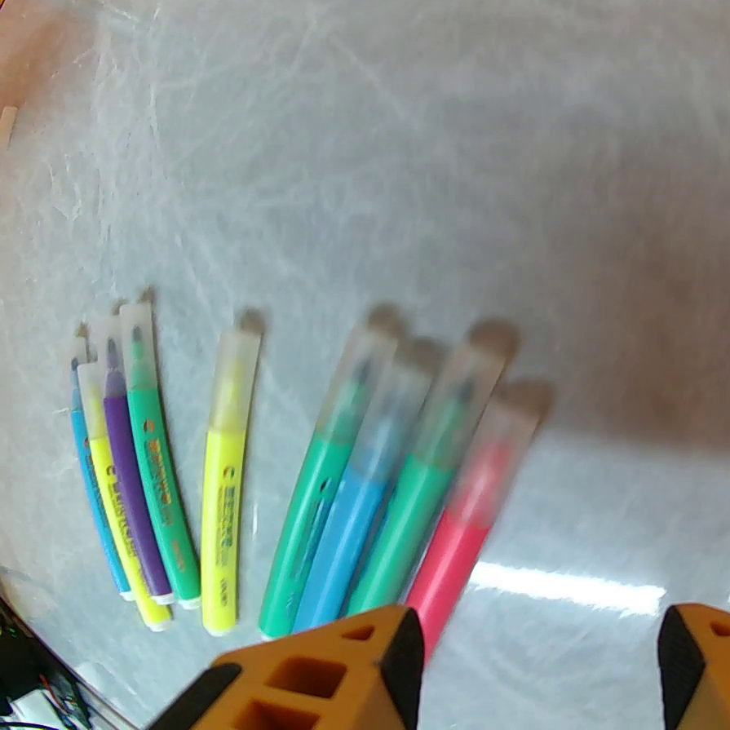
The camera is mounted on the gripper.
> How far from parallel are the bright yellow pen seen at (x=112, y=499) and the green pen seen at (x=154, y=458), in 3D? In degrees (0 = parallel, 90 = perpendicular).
4 degrees.
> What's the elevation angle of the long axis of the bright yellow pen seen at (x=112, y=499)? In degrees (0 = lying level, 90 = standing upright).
2 degrees.
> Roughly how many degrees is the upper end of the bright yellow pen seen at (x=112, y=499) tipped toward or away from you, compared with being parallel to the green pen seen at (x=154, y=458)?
Away from me by 4 degrees.
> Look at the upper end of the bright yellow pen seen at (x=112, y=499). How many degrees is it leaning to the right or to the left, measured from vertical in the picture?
To the left by 15 degrees.
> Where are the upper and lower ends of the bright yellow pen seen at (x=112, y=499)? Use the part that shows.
(x=86, y=362) and (x=156, y=632)
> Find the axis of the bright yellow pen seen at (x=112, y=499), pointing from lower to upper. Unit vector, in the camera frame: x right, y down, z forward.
x=-0.21, y=-0.98, z=0.08
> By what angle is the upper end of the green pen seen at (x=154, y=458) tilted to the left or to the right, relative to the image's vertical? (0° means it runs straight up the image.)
To the left by 11 degrees.
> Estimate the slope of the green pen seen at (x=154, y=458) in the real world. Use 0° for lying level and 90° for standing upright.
1 degree.
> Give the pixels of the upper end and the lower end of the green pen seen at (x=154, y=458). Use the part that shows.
(x=135, y=303) and (x=195, y=608)
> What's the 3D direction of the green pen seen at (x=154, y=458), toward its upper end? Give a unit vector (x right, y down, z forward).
x=-0.15, y=-0.99, z=0.03
